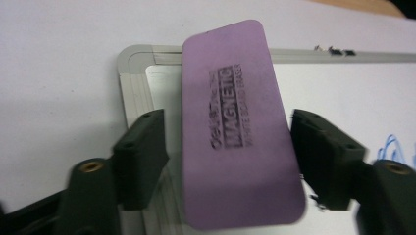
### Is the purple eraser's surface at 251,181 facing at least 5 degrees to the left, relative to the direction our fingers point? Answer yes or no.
yes

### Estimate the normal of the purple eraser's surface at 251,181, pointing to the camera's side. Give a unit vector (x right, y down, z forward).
x=-0.25, y=-0.35, z=-0.90

